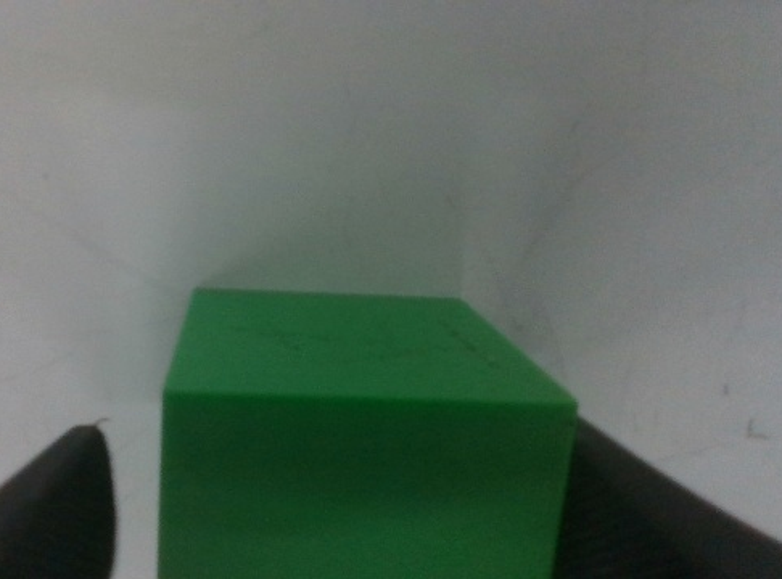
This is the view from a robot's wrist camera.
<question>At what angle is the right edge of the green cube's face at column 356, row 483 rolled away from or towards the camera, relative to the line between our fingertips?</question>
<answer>7° away from the camera</answer>
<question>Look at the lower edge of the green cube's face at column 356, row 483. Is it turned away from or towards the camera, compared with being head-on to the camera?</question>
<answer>away from the camera</answer>
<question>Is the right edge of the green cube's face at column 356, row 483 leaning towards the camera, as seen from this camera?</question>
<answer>no</answer>
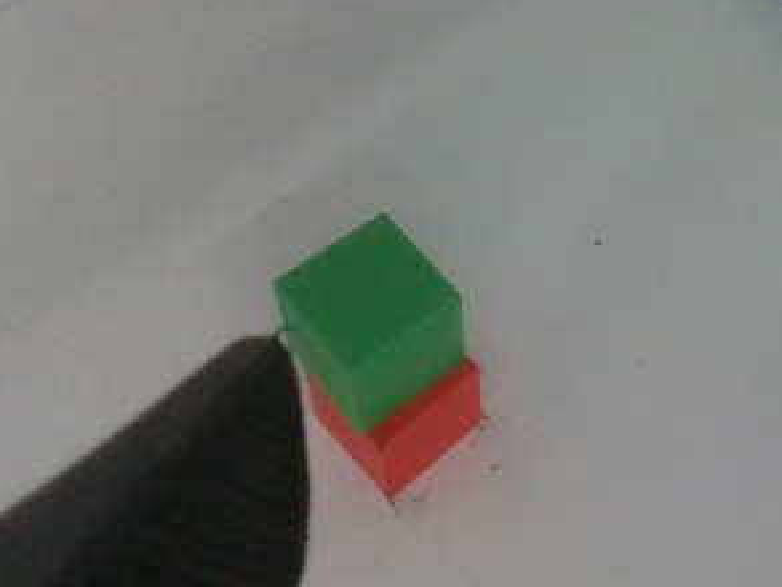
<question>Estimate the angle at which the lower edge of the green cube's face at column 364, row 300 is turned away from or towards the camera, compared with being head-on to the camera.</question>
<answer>28° towards the camera</answer>
